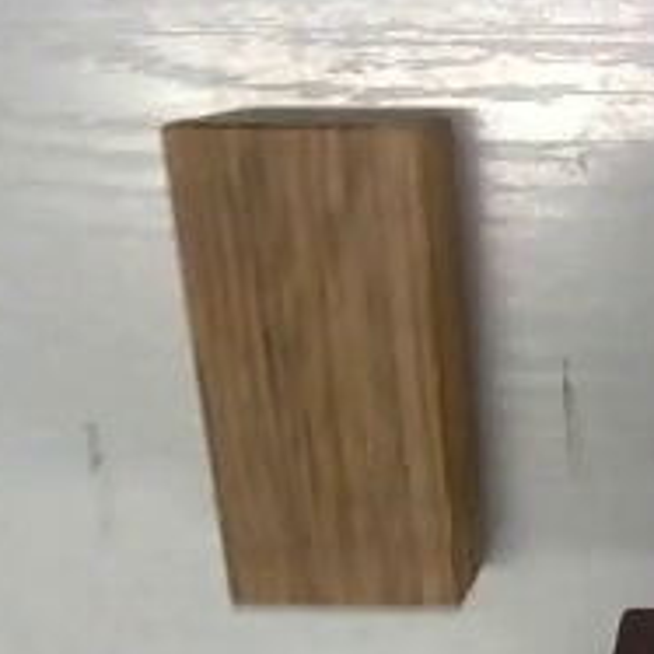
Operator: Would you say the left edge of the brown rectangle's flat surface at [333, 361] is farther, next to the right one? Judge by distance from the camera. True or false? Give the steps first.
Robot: Normal (right, down, forward): x=-0.31, y=0.21, z=-0.93
Result: True.
